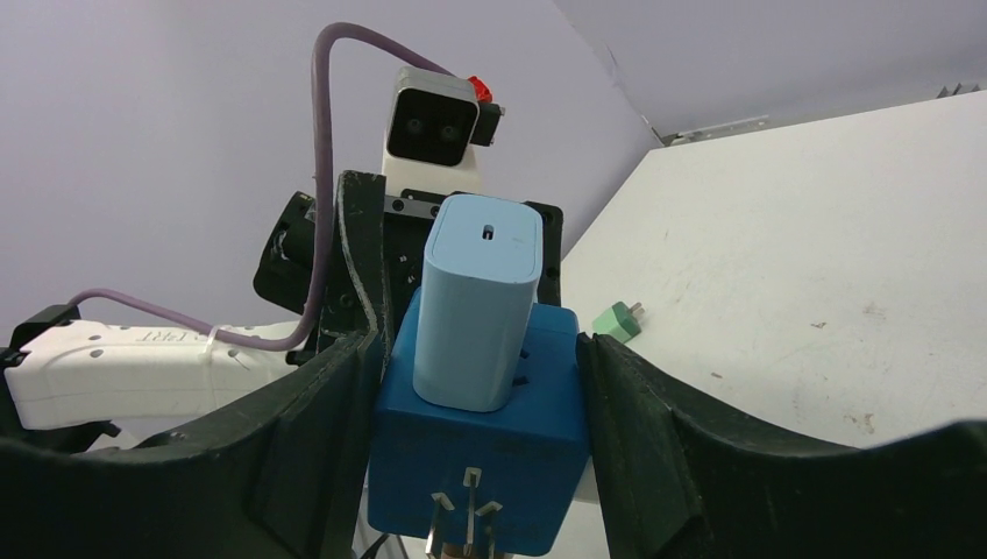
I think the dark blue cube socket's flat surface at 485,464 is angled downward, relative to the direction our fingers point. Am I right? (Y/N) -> N
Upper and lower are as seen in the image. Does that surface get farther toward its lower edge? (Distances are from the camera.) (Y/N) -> Y
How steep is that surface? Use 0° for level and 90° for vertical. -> 85°
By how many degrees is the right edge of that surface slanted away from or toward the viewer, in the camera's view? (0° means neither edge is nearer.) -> toward the viewer by 6°
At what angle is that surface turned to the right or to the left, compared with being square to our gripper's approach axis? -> to the left by 4°
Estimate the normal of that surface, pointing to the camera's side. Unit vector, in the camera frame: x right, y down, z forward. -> [-0.06, 0.43, -0.90]
